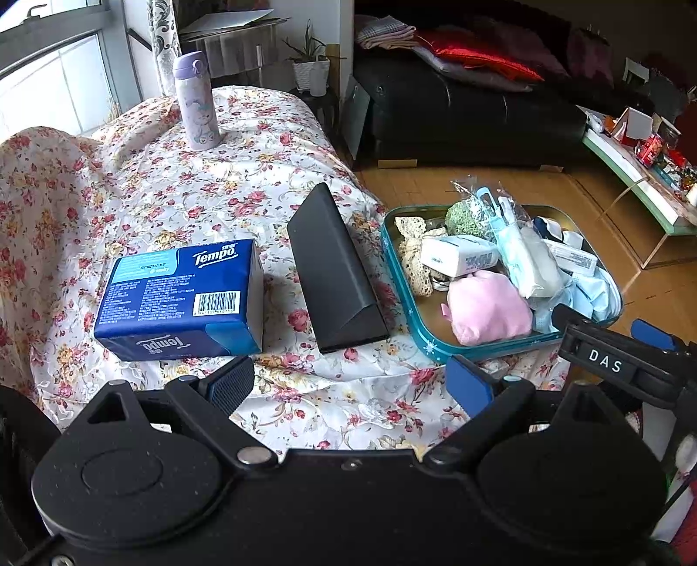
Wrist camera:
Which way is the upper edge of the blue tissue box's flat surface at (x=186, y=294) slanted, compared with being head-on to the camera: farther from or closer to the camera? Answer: farther
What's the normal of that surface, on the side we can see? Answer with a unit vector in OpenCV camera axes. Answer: x=0.01, y=-0.60, z=-0.80
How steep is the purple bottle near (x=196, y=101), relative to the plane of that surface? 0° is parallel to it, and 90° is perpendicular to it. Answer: 87 deg
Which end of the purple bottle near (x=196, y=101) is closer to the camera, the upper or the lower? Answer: upper
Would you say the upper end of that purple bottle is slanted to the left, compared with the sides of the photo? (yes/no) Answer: yes
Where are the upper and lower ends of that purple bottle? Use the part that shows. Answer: (x=188, y=53) and (x=206, y=149)
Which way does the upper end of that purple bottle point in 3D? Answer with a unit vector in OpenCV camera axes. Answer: x=0.03, y=-0.64, z=-0.77
